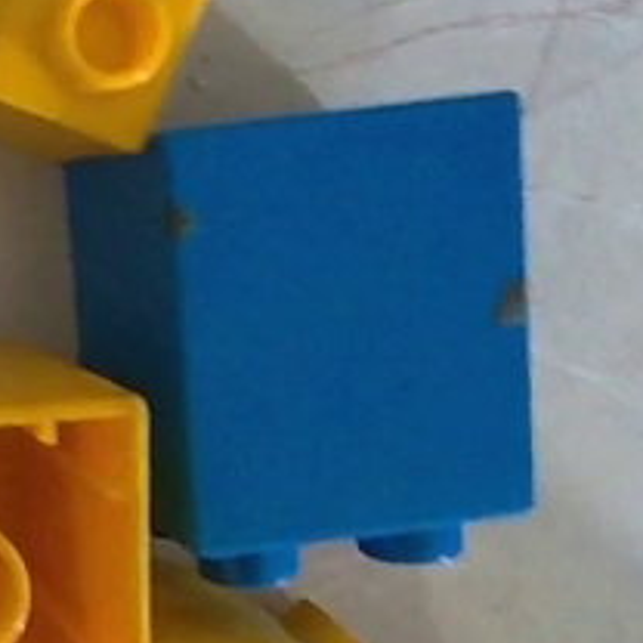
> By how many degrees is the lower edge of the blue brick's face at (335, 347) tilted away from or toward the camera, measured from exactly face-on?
Away by 8°
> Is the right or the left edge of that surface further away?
Right
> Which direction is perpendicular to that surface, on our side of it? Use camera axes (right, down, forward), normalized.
[0.44, 0.10, -0.89]
